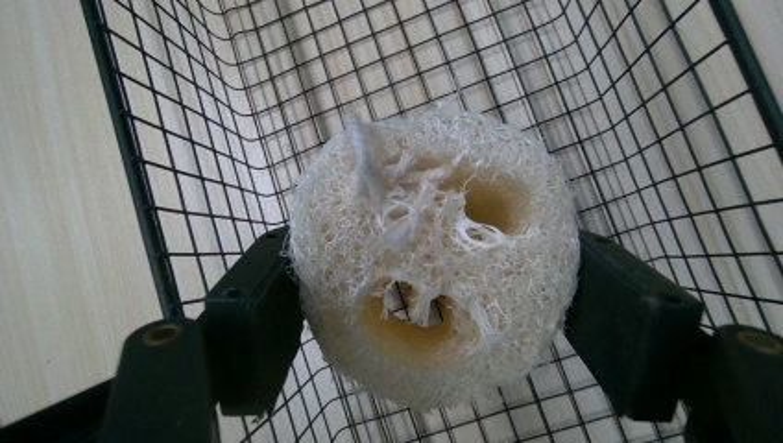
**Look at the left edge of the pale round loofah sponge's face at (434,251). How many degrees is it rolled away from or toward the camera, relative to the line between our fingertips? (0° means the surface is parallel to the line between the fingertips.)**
1 deg toward the camera.

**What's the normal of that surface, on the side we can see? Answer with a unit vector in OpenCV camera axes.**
(0.02, -0.05, -1.00)

